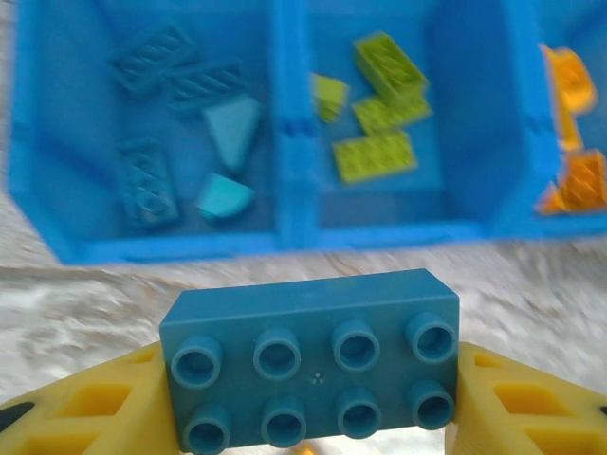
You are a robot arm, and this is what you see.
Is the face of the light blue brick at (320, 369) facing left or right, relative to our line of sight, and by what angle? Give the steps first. Normal (right, down, forward): [0.04, 0.14, -0.99]
Result: 5° right
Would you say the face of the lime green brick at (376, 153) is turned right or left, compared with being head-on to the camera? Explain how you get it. Normal (right, down, forward): [0.11, -0.09, -0.99]
Result: Right
